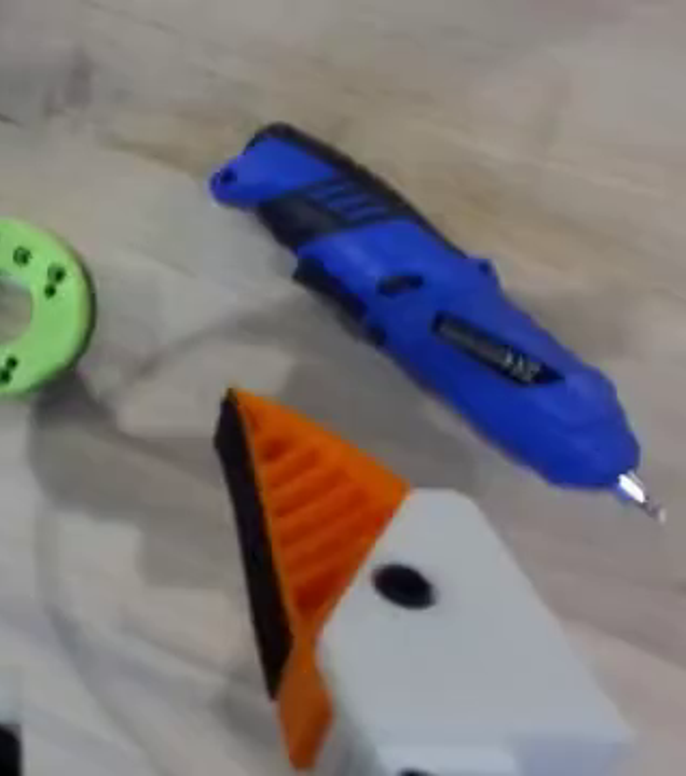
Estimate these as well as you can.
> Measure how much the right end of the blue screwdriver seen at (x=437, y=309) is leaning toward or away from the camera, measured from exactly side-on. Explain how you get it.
Ends: right (x=664, y=517); left (x=249, y=137)
Axis, left to right (right, down, forward): [0.68, 0.73, 0.08]
Result: 5° away from the camera
